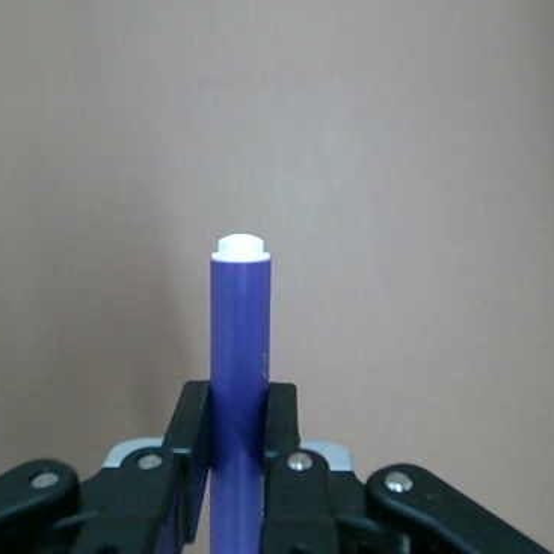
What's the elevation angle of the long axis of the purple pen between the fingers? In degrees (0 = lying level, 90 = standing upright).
6°

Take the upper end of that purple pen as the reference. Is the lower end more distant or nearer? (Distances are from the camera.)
more distant

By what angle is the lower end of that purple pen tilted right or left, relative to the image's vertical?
left by 1°

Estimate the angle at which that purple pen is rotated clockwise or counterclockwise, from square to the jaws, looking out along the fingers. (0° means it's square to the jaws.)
clockwise by 3°

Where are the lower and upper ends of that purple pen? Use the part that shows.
(234, 553) and (241, 234)

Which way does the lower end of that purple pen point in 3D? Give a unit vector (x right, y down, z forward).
x=-0.03, y=0.98, z=0.18

